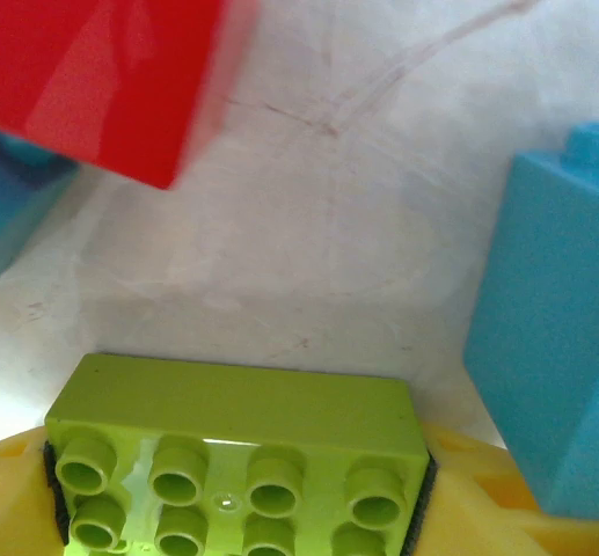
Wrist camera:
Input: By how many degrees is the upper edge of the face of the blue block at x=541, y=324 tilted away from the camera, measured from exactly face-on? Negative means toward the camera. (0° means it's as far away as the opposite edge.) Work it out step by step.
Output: Normal (right, down, forward): [-1.00, -0.05, -0.07]
Result: 4
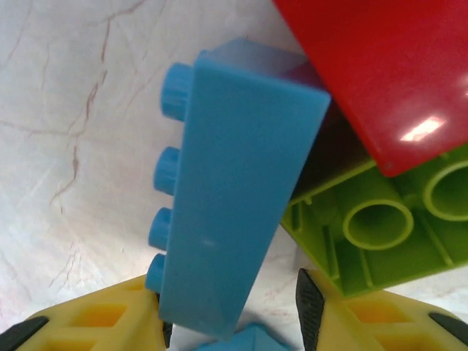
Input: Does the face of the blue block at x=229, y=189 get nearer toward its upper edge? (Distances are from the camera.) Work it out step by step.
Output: Normal (right, down, forward): [-0.17, 0.49, -0.85]
Result: Yes
